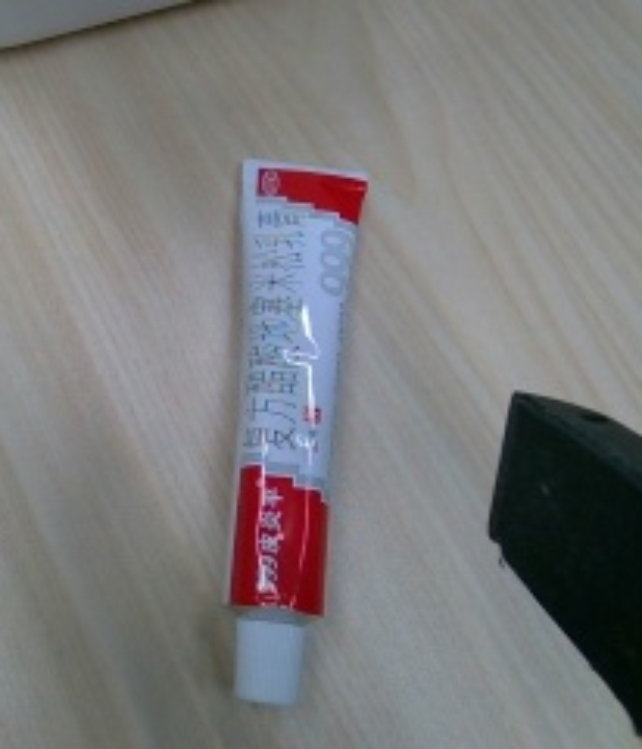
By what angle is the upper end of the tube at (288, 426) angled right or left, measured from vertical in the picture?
4 deg right
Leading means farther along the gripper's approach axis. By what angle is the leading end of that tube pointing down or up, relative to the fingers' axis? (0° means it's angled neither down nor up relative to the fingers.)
52 deg up
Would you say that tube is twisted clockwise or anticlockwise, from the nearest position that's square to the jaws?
clockwise
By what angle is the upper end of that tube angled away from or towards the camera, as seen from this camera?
19 deg away
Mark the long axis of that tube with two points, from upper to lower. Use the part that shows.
(307, 161) and (267, 704)
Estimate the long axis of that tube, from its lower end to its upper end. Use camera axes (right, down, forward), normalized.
[0.05, -0.93, 0.36]
